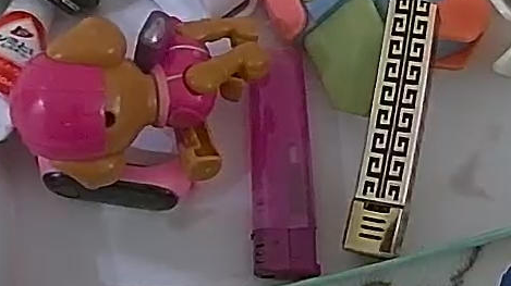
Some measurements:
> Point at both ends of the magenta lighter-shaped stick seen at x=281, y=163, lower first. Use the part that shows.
x=286, y=280 and x=275, y=47
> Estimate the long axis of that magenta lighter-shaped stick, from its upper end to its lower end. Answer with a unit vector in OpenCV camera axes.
(0.03, 0.92, -0.39)
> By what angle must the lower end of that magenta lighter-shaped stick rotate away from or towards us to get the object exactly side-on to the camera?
Turn it away from us by 22 degrees
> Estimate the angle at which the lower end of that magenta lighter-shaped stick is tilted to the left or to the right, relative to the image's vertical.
Right by 3 degrees
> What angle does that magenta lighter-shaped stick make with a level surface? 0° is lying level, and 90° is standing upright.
1 degree
